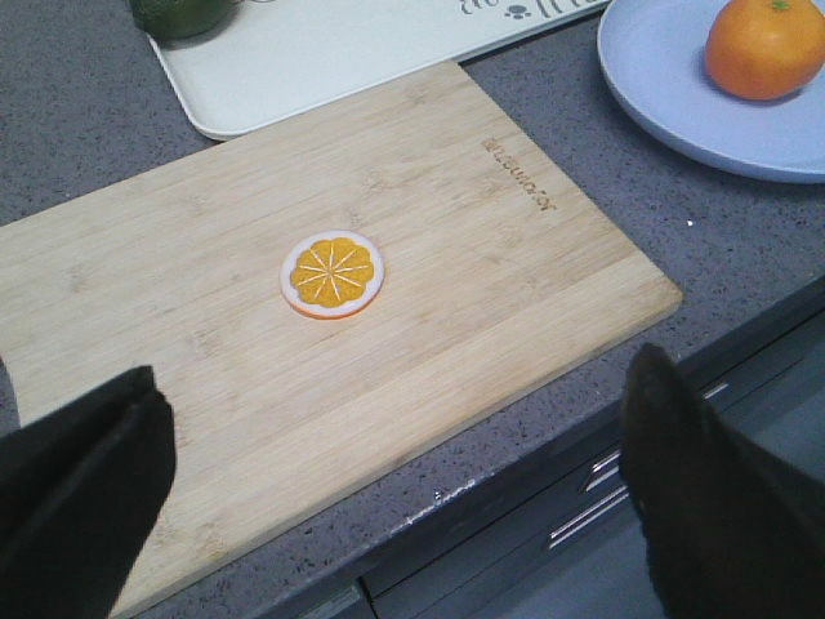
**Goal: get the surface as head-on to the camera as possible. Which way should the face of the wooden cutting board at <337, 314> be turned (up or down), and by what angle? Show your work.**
Normal (right, down, forward): (-0.02, -0.53, -0.85)
Result: Turn it 32° down.

